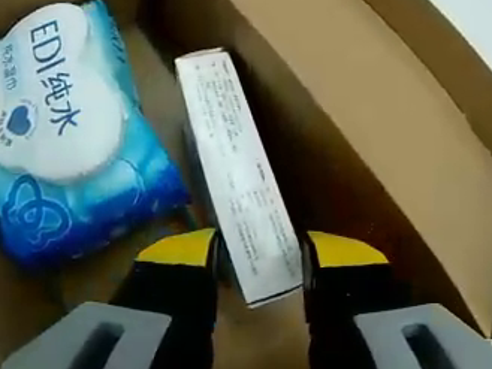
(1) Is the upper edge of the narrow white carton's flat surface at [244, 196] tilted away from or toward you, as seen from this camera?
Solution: Away from me
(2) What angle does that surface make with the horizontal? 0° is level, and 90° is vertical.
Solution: 3 deg
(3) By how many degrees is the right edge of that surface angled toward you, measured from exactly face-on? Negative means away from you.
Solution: -7
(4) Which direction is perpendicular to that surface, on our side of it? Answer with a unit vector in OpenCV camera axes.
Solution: [0.13, -0.29, -0.95]
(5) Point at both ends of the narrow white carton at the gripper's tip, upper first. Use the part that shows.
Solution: [201, 50] and [282, 297]
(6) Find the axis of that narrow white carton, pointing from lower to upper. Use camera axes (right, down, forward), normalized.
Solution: [-0.30, -0.93, 0.22]
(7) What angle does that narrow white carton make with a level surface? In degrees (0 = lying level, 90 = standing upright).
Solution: 0 deg
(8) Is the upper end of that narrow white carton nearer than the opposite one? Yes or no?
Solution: No
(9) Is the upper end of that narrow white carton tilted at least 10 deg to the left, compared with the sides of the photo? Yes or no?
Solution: Yes
